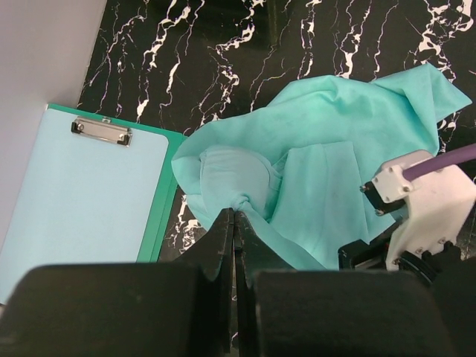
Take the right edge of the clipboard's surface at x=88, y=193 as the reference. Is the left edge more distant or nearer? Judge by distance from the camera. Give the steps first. Normal (right, down, forward): [-0.13, -0.09, -0.99]
Result: More distant
